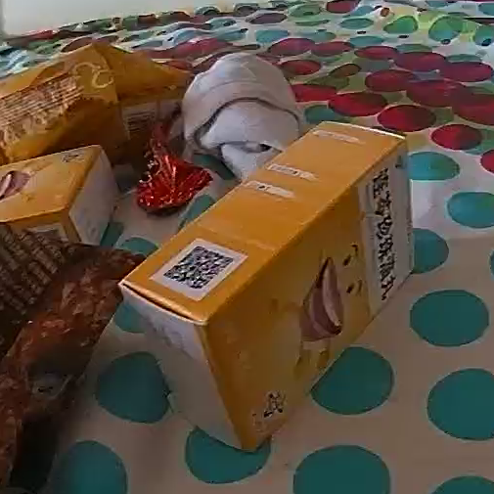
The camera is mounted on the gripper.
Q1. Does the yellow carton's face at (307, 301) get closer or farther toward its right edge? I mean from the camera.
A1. farther

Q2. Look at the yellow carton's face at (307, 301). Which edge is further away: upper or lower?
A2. the lower edge

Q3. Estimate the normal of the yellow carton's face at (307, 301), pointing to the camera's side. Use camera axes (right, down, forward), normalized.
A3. (0.72, 0.27, -0.64)

